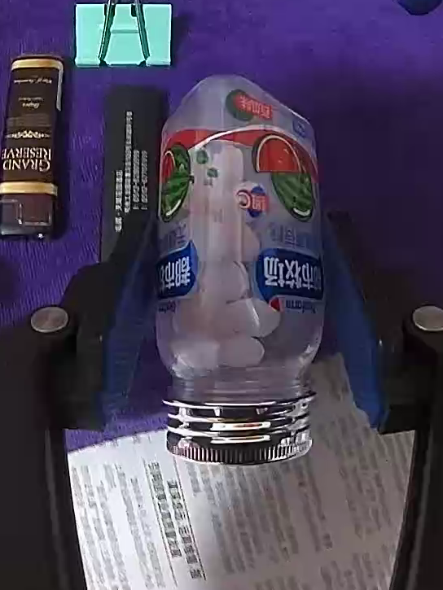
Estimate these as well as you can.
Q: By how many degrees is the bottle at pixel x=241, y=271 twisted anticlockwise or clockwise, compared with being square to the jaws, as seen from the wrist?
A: 0°
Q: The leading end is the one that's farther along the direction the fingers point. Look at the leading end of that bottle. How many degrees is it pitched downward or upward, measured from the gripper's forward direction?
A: 51° up
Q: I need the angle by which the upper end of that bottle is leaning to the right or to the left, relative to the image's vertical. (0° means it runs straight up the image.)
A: 0°
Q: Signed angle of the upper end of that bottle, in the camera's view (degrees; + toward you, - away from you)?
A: -4
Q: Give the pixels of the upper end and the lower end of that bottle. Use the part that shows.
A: x=241, y=75 and x=241, y=464
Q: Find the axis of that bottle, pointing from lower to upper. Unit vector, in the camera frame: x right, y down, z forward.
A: x=0.01, y=-1.00, z=0.02
